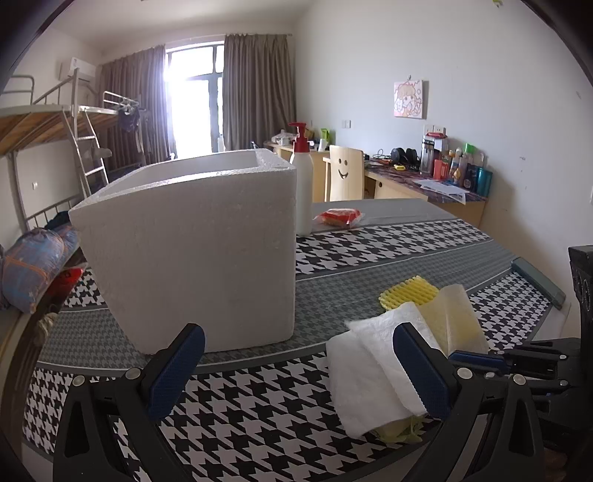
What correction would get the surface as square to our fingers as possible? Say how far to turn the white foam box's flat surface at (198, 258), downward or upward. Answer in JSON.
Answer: {"turn": "up", "degrees": 17}
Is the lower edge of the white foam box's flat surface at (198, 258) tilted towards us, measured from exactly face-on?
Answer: no
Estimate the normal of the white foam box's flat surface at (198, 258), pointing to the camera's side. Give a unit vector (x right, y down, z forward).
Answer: (0.25, 0.46, -0.85)
